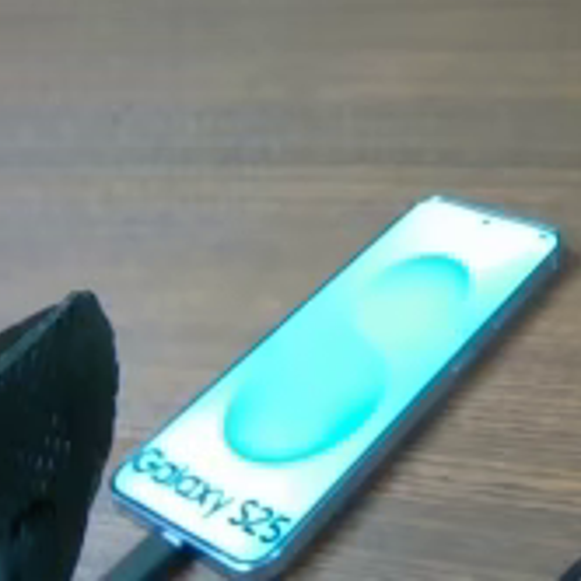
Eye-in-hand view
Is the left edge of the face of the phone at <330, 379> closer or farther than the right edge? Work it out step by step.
Normal (right, down, forward): [-0.30, -0.77, -0.57]
Result: Farther.
